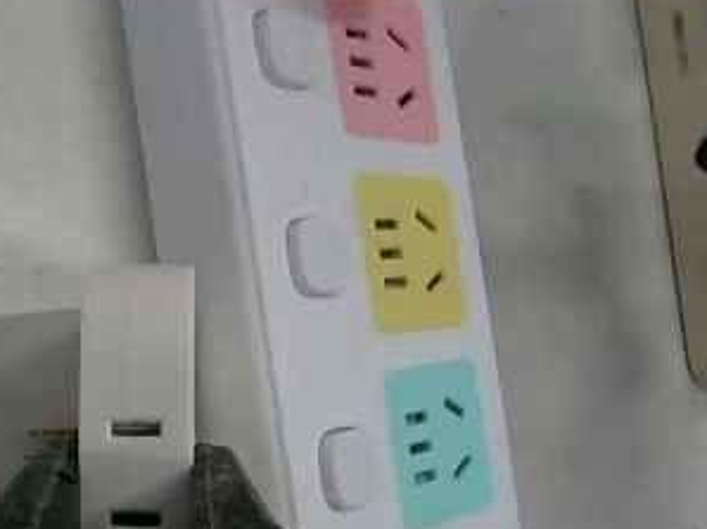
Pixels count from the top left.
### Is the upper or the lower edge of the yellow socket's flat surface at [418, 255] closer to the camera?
lower

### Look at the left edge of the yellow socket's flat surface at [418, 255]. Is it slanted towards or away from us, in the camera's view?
towards

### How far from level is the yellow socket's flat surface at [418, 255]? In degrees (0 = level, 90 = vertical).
2°

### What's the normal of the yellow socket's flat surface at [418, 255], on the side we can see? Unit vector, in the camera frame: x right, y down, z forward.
(0.74, -0.18, -0.65)

